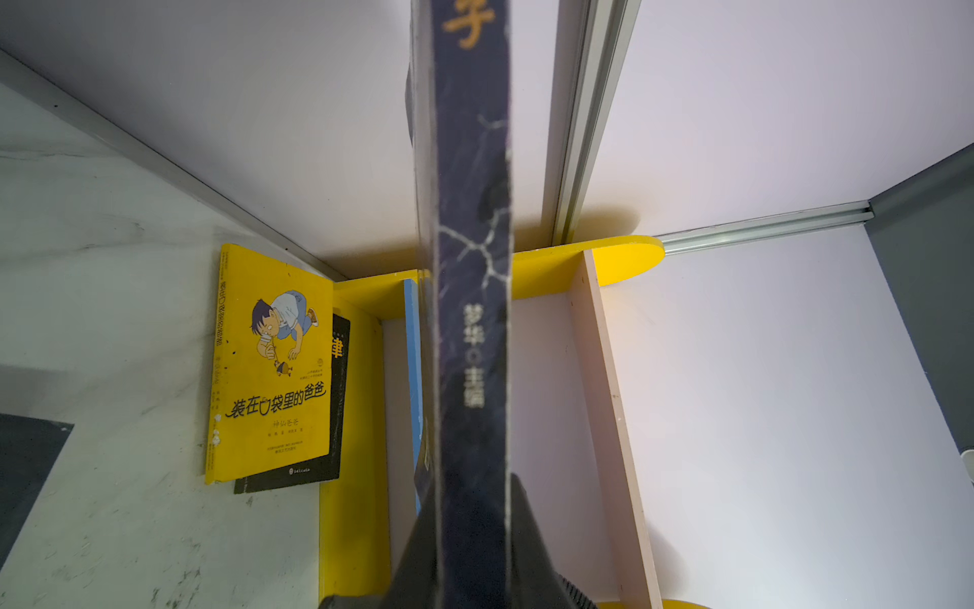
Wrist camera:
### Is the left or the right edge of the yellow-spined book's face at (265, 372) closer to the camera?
the left edge

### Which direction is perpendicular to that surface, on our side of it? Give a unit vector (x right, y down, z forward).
[0.95, -0.18, -0.24]

